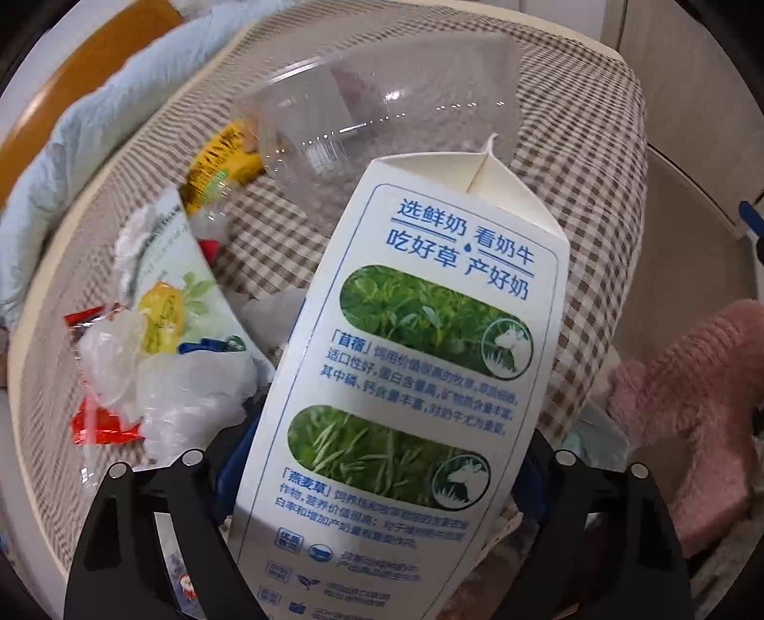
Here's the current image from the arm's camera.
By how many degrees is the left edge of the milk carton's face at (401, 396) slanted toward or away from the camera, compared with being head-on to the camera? 4 deg toward the camera
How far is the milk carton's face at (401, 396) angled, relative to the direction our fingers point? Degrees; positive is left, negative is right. 2
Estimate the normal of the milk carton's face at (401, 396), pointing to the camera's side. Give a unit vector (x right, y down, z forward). [0.01, -0.26, -0.97]
